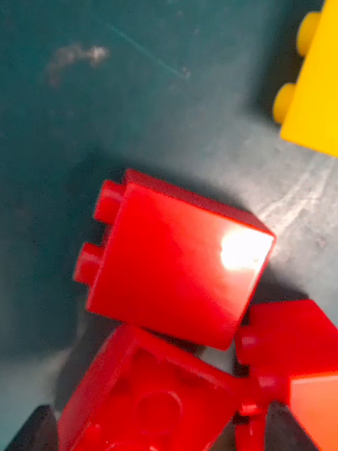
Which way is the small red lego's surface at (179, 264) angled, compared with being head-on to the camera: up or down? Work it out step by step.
Normal (right, down, forward): (0.11, 0.38, -0.92)
Result: down
